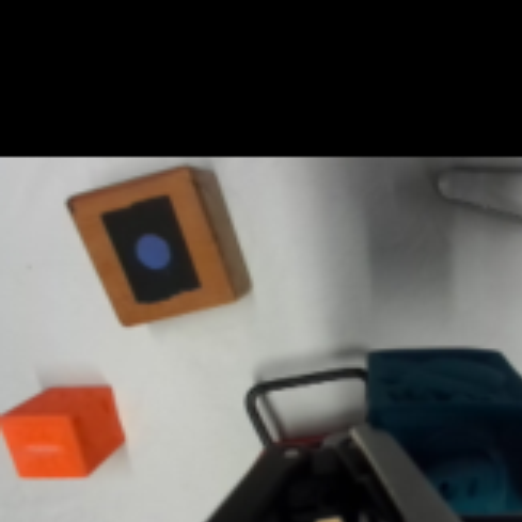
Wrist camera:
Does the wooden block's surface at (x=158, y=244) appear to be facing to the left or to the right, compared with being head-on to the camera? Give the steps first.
Normal (right, down, forward): [-0.26, 0.10, -0.96]
Result: to the left

